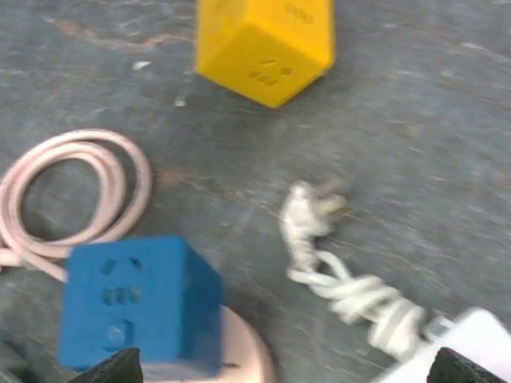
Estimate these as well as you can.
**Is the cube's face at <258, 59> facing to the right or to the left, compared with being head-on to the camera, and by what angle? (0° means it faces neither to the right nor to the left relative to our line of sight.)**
1 deg left

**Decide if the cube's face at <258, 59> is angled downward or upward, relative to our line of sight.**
down

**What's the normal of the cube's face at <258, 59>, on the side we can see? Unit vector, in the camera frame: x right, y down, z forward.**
[-0.01, 0.90, -0.44]

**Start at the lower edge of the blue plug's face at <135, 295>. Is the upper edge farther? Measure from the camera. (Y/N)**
Y

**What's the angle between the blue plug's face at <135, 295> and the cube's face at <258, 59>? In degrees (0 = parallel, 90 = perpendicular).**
90 deg

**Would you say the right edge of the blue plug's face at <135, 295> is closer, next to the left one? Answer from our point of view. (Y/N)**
Y

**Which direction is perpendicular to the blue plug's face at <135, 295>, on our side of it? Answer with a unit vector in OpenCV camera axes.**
[-0.25, -0.44, -0.86]

